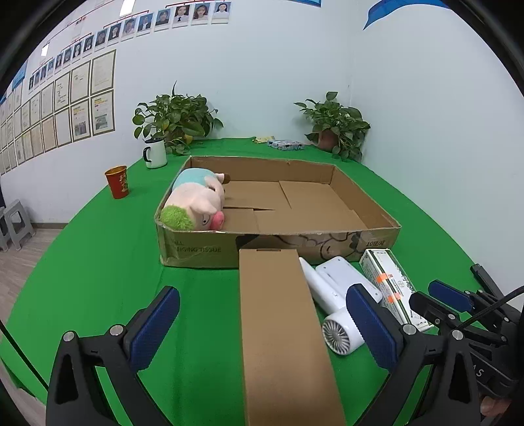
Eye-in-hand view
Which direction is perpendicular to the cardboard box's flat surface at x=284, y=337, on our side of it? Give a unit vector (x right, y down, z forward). (0.07, -0.87, -0.49)
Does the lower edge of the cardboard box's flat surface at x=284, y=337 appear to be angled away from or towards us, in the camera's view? Towards us
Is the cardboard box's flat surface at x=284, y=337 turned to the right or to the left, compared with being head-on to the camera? To the right
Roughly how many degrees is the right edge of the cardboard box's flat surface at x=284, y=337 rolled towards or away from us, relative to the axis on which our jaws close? 3° away from us
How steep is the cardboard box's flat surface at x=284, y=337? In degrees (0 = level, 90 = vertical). 2°
